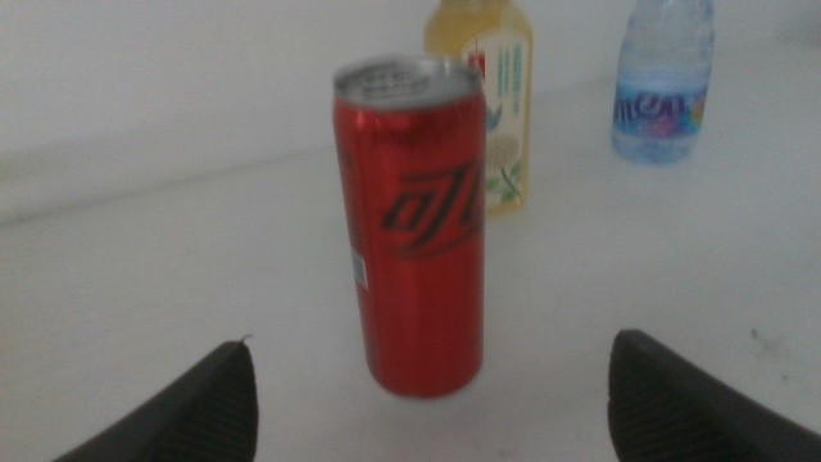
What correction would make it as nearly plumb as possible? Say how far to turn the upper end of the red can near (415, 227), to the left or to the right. 0 deg
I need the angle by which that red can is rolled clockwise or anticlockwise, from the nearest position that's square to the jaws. Anticlockwise by 2 deg
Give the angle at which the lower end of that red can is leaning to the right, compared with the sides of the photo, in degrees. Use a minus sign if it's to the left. 5
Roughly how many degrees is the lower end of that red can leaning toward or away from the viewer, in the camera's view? Away from the viewer by 36 deg
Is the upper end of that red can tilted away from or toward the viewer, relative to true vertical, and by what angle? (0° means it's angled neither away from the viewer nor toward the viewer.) Toward the viewer by 1 deg
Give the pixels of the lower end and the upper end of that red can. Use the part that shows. (429, 396) and (401, 56)
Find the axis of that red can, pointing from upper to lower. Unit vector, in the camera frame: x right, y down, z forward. x=0.07, y=0.84, z=0.54
